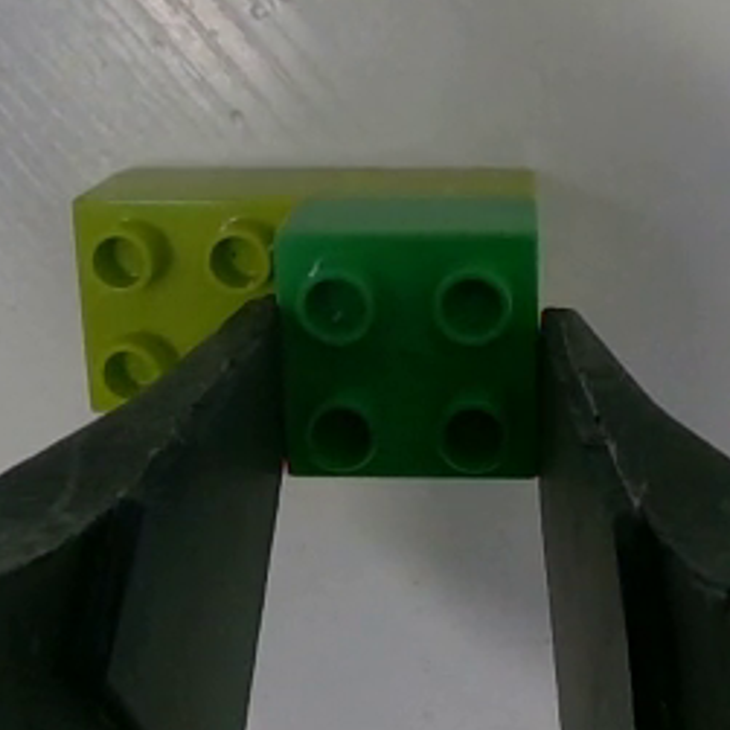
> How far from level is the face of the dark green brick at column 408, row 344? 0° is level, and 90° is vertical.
4 degrees
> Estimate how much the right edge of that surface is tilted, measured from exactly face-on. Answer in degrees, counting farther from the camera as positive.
-4
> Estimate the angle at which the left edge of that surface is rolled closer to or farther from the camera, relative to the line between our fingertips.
farther from the camera by 1 degree
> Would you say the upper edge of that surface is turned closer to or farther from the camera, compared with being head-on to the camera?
closer to the camera
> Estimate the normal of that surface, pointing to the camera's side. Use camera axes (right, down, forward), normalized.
[-0.11, 0.32, -0.94]
